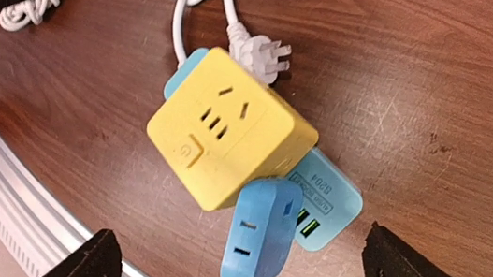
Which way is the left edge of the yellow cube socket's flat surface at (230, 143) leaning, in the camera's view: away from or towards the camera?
Away from the camera.

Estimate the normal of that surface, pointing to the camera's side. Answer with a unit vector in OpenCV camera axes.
[-0.38, -0.11, -0.92]

